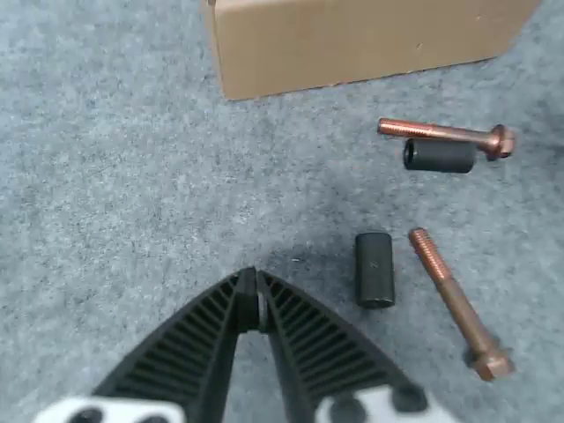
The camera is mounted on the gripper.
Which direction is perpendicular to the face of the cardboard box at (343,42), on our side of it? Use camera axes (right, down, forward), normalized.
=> [0.24, 0.90, -0.36]
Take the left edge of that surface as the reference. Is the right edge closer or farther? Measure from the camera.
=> Farther
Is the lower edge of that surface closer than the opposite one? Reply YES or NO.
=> NO
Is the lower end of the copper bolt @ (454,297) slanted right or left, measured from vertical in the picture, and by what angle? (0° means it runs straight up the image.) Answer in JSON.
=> {"direction": "right", "degrees": 30}
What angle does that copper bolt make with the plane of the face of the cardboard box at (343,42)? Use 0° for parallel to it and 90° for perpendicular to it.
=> 81 degrees
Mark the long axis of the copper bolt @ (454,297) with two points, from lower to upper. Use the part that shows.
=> (500,377) and (414,228)
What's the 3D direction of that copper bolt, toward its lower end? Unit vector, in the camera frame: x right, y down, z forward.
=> [0.34, 0.82, -0.46]
